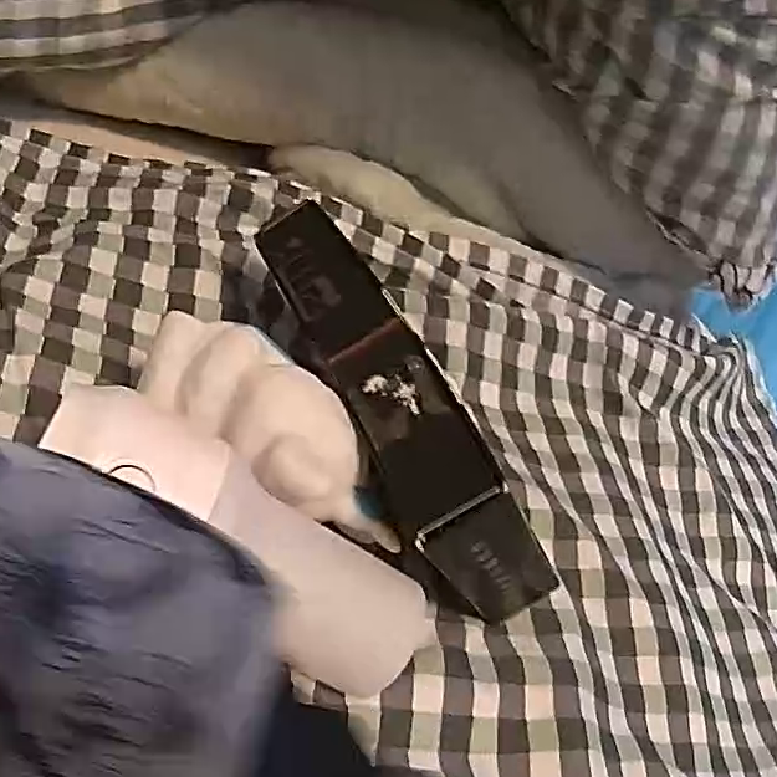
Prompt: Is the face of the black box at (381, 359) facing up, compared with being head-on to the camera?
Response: yes

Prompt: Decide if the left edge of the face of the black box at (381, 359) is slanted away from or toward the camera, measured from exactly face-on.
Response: away

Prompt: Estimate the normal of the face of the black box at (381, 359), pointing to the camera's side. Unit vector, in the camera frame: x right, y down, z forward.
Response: x=-0.24, y=-0.55, z=-0.80

